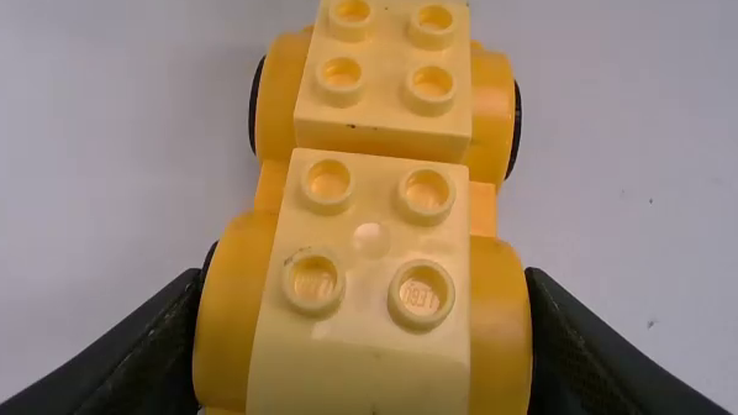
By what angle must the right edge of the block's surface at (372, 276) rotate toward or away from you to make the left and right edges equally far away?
turn it toward me by 3 deg
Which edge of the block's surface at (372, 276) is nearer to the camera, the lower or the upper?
lower
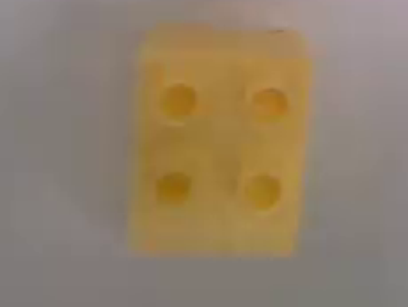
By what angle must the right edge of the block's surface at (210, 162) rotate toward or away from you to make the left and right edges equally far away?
turn it toward me by 1 deg
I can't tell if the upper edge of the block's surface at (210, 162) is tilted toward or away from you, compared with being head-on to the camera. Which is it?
toward
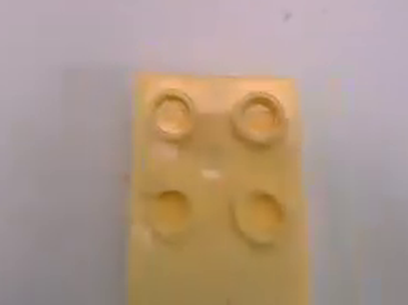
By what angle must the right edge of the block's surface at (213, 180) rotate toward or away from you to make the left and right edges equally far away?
0 deg
